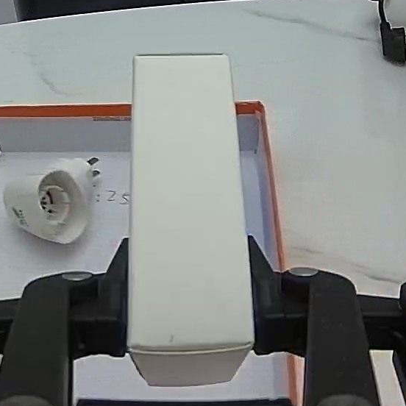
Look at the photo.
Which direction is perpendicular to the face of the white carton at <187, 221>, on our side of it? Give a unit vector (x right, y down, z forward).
[0.05, -0.45, -0.89]
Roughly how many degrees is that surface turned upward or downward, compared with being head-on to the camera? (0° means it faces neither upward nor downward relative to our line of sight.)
up by 25°
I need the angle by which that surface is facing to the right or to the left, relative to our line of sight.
right by 1°
